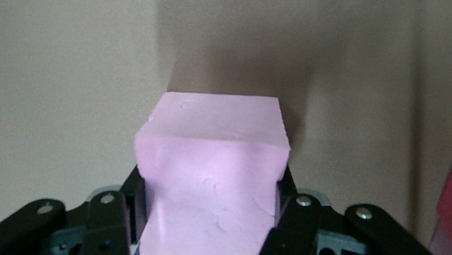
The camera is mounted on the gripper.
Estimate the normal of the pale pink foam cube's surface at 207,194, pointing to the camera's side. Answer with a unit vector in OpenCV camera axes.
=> [-0.05, 0.39, -0.92]
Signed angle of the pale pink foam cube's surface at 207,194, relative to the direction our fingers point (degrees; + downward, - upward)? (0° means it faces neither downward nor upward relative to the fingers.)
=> 6
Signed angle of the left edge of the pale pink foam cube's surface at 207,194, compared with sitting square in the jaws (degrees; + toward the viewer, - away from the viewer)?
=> -1
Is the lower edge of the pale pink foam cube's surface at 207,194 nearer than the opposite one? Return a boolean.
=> False
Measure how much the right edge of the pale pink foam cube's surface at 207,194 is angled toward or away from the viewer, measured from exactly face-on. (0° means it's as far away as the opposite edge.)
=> Toward by 6°
